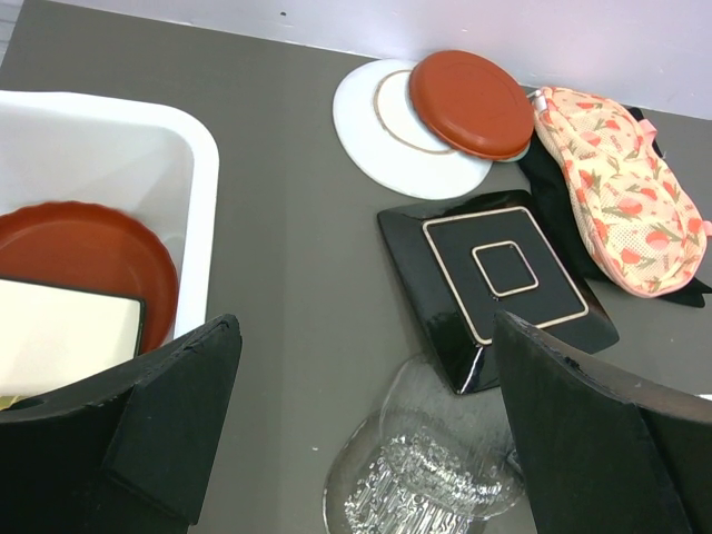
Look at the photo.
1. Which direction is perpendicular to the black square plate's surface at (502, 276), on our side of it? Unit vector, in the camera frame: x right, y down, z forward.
(0.19, -0.49, -0.85)
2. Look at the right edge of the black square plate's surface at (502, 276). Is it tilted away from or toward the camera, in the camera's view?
away
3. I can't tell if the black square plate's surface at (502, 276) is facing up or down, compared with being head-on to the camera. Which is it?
up
